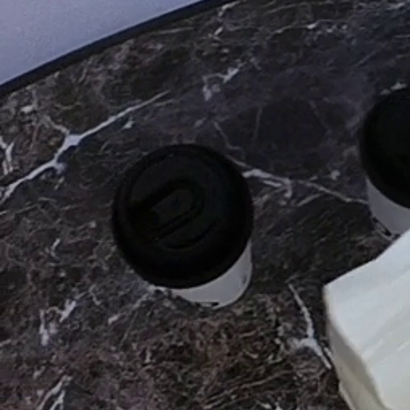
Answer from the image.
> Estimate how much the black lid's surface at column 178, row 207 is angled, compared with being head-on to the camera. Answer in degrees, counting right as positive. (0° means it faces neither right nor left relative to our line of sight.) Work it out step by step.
Normal (right, down, forward): x=-0.16, y=-0.40, z=-0.90
Result: -13
